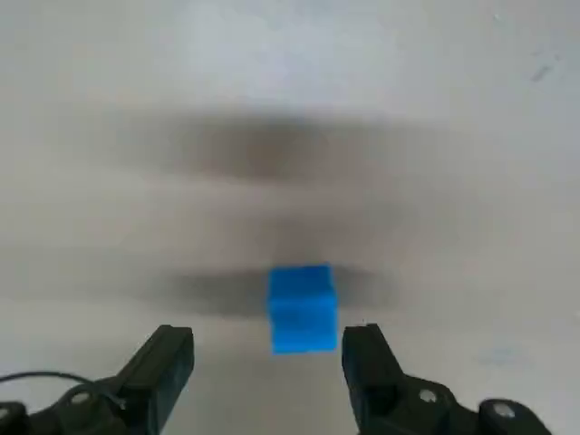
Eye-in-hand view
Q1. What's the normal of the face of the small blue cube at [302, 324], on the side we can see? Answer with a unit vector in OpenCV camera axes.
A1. x=0.00, y=0.22, z=-0.97

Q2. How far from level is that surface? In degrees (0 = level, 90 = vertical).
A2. 6 degrees

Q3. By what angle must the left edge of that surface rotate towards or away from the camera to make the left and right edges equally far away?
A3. turn it away from the camera by 2 degrees

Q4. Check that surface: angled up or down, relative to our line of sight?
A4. down

